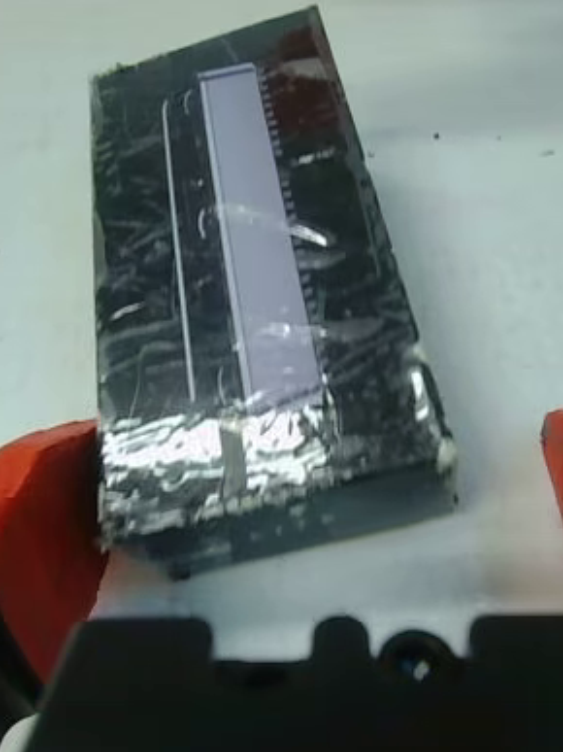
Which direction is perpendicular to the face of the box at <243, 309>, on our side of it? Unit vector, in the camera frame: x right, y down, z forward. x=-0.20, y=-0.57, z=-0.79
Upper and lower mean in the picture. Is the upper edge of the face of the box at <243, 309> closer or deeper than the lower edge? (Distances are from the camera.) deeper
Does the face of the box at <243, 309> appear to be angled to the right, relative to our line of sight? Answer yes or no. no
